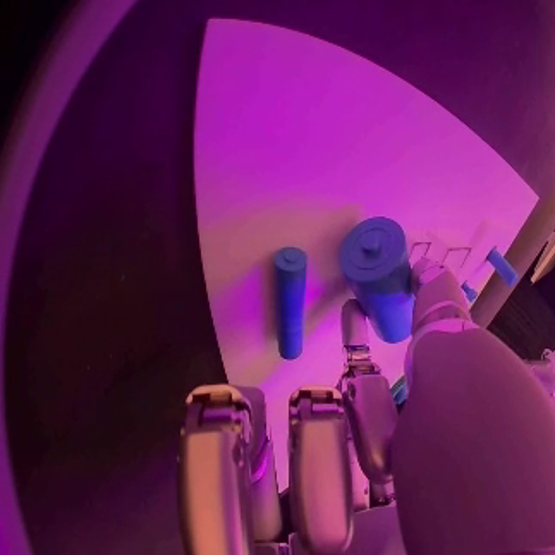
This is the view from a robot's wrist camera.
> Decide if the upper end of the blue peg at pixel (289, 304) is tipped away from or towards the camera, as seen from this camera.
Towards the camera.
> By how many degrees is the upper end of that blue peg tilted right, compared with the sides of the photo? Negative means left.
1
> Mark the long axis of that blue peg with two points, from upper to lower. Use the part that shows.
(291, 247) and (290, 360)
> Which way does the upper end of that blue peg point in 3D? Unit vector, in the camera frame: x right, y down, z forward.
[-0.02, -0.81, -0.58]
